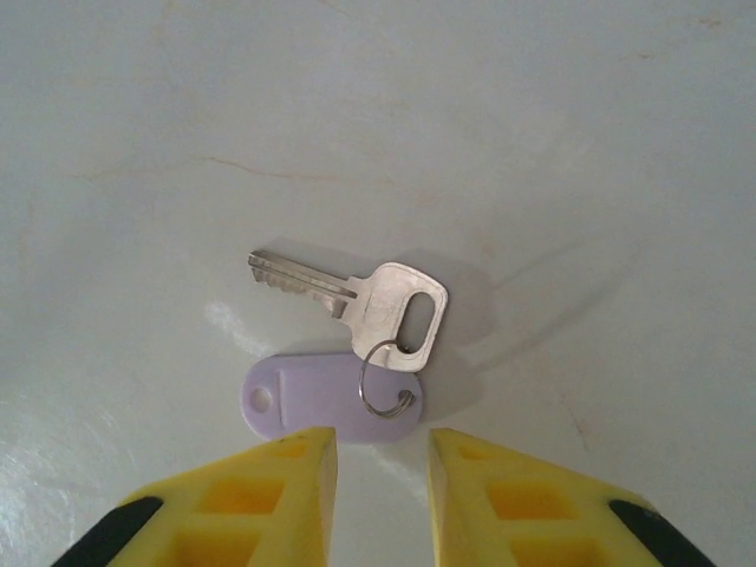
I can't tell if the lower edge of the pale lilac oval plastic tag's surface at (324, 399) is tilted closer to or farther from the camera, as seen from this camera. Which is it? Farther.
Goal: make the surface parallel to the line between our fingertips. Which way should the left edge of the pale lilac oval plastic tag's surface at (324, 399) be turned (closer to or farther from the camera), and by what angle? Turn it 16 degrees closer to the camera.
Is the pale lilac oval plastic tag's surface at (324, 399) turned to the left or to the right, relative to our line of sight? Left.
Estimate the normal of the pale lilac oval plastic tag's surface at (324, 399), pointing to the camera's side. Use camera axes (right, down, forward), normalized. [-0.28, 0.08, -0.96]
